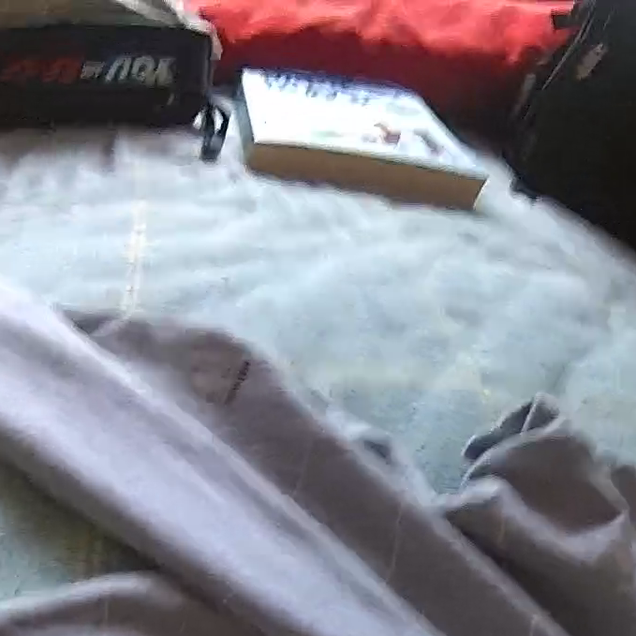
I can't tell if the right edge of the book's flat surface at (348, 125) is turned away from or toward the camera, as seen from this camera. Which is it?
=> away from the camera
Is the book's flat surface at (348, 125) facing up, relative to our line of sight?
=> yes
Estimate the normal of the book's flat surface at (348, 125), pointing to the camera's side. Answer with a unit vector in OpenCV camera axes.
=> x=0.22, y=-0.82, z=-0.53
